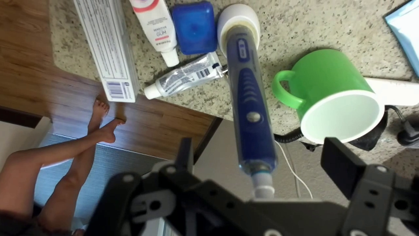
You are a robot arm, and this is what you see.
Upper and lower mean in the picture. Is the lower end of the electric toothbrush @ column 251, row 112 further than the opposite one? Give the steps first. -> Ends: lower column 262, row 199; upper column 239, row 25
Axis, upper to lower (right, down, forward): x=-0.01, y=0.79, z=-0.61
Result: no
